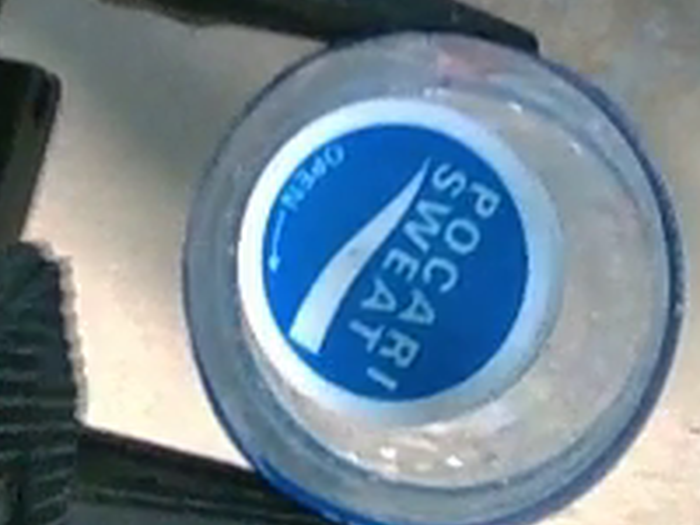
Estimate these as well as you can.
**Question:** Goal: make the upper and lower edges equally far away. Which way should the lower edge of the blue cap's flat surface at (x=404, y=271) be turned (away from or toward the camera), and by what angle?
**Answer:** turn it 2 deg toward the camera

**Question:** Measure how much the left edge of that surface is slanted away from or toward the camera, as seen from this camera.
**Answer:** 4 deg away

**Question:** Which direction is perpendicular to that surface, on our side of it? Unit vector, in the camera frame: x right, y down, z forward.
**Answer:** [-0.11, 0.02, -0.99]

